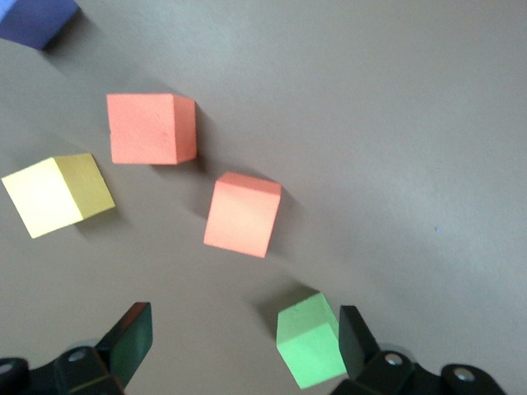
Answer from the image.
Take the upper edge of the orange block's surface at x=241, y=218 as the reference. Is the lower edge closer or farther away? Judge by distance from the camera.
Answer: farther away
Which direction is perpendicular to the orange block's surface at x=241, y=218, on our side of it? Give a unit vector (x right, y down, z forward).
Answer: (-0.05, 0.23, -0.97)
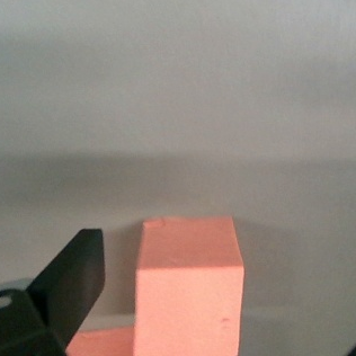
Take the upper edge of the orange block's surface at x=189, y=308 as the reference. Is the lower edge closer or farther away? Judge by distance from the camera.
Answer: farther away
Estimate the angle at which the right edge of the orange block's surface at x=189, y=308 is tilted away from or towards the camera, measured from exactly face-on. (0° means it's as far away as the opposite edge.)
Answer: away by 3 degrees
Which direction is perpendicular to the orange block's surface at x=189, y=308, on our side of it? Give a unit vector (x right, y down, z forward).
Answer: (0.01, 0.35, -0.94)
